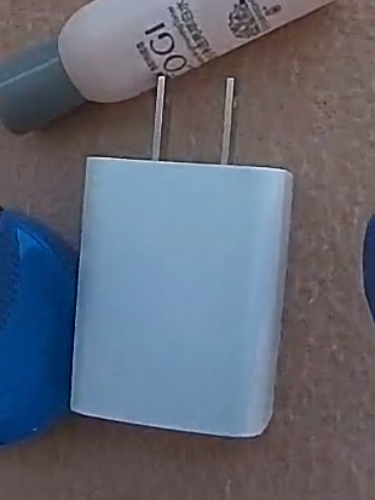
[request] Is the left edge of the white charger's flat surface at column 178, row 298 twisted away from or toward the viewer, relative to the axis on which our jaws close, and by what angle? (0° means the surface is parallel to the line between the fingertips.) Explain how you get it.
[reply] Normal (right, down, forward): [-0.20, 0.04, -0.98]
Line between the fingertips: [1.00, 0.00, 0.00]
Result: 12 degrees away
